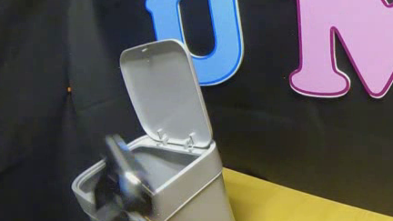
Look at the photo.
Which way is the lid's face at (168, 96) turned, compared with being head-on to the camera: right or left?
left
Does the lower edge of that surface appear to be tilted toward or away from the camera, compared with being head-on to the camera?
away from the camera
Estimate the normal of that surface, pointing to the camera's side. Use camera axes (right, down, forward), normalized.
(-0.67, 0.40, -0.63)
